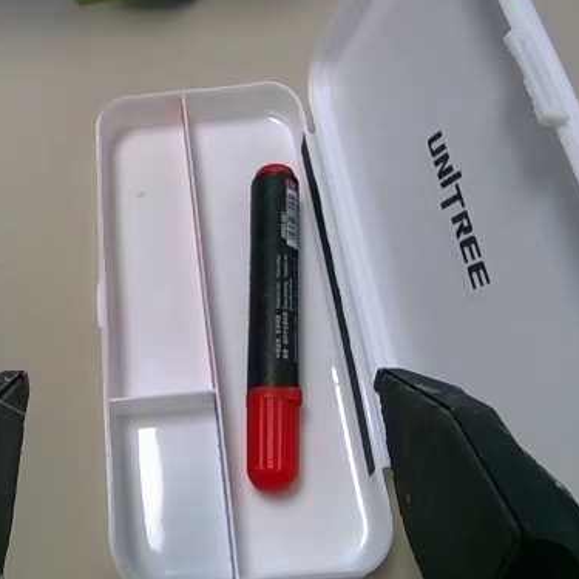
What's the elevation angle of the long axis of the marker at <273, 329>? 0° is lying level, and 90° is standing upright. 2 degrees
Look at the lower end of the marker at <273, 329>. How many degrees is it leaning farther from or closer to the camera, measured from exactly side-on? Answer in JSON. {"direction": "closer", "degrees": 27}
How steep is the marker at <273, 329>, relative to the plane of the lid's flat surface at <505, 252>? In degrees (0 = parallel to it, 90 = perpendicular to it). 6 degrees
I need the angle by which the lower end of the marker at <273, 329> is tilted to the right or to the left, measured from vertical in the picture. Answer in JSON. {"direction": "none", "degrees": 0}
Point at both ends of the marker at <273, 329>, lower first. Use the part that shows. <271, 492> and <273, 164>
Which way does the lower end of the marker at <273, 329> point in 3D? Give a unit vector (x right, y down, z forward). x=0.01, y=0.88, z=-0.48
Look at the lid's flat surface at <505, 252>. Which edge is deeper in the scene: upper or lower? the upper edge
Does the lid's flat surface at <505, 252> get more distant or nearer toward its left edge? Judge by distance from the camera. more distant
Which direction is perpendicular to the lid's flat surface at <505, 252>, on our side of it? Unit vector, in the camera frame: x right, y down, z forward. x=-0.90, y=-0.10, z=-0.43
